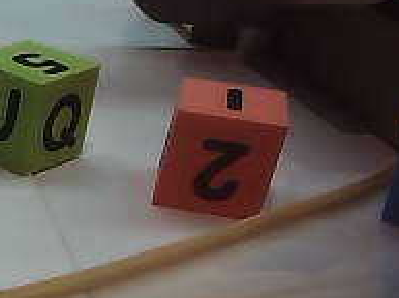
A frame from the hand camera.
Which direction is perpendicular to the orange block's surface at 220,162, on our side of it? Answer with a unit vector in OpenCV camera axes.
x=0.00, y=0.34, z=-0.94

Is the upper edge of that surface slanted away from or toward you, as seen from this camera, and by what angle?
Toward by 20°.

